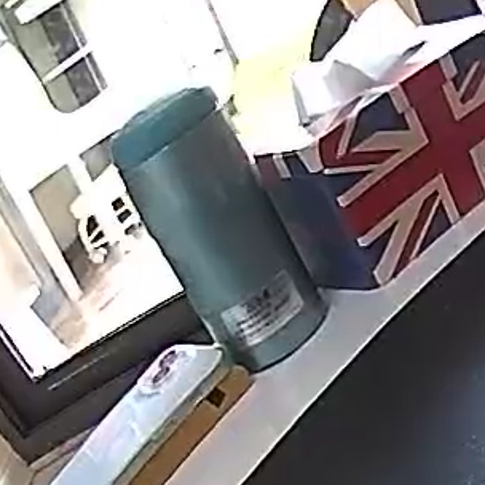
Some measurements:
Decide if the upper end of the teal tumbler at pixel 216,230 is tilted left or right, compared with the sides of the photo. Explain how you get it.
Ends: upper 150,103; lower 289,355
Result: Left
